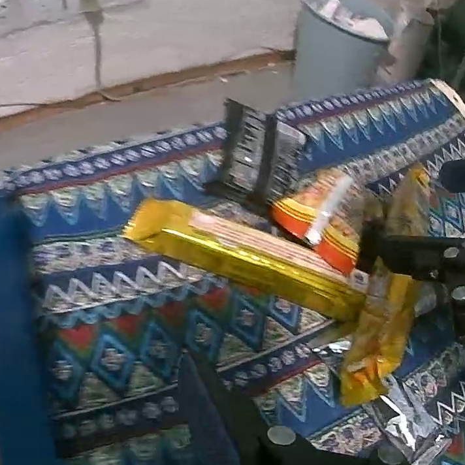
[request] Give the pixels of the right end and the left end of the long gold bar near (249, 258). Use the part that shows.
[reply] (364, 309) and (130, 210)
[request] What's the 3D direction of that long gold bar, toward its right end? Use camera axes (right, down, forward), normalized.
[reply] [0.93, 0.37, 0.07]
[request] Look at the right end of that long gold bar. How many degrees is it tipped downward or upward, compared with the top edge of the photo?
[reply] 23 degrees downward
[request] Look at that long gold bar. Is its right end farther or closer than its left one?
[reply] Farther
